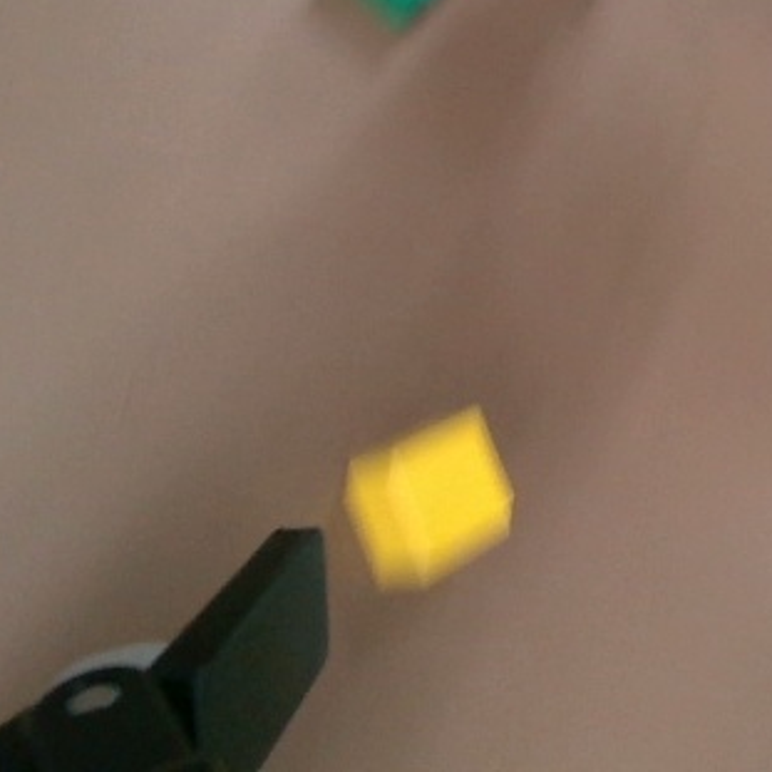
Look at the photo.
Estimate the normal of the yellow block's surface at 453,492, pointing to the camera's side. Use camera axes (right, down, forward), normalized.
(0.39, -0.18, -0.90)
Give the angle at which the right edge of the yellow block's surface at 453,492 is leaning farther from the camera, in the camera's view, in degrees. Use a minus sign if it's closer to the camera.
26
